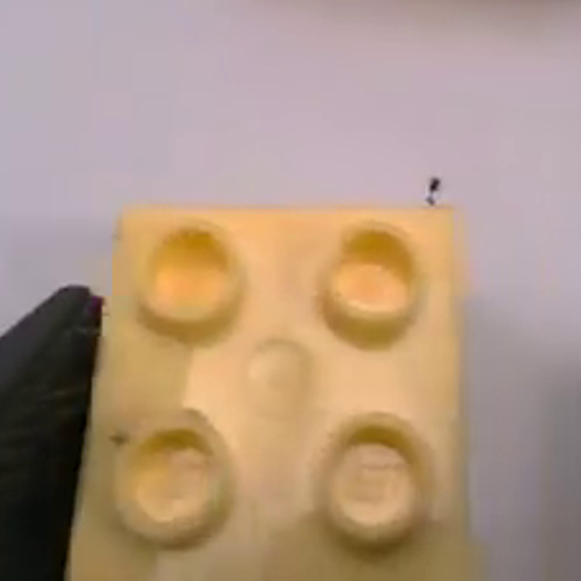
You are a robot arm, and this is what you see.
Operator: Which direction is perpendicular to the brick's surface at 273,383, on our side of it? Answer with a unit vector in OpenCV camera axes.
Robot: x=-0.05, y=-0.21, z=-0.98
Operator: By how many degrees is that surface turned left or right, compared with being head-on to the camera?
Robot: 4 degrees left
